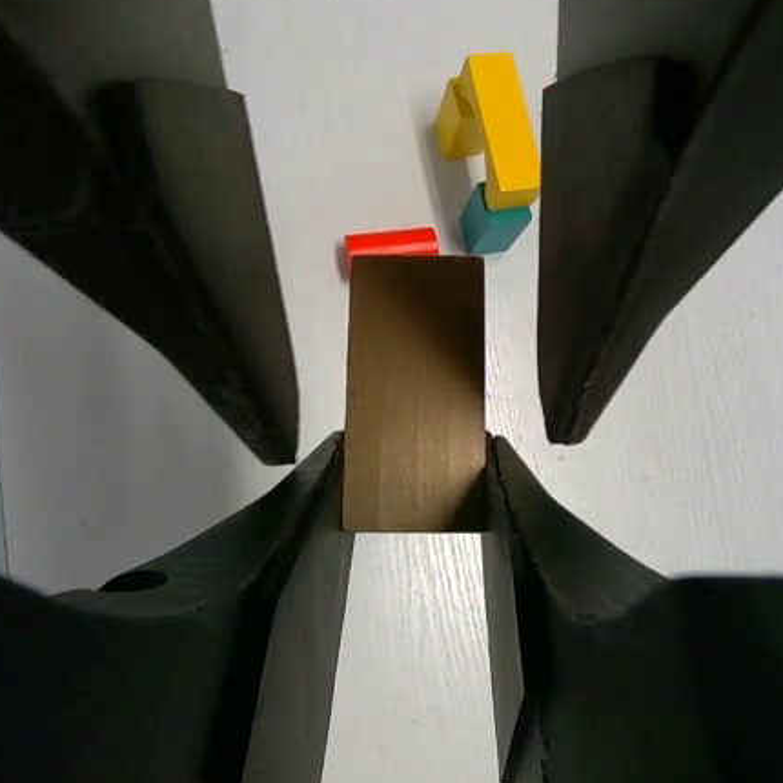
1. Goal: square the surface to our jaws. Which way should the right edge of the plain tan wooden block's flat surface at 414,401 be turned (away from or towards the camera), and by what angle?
Turn it towards the camera by 5°.
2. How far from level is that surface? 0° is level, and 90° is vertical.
6°.
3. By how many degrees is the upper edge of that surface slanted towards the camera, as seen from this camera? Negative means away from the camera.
-10
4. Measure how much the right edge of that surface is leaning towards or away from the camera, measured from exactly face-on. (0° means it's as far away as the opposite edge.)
Away by 2°.
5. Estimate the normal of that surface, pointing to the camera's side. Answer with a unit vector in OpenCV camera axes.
(0.01, -0.19, -0.98)
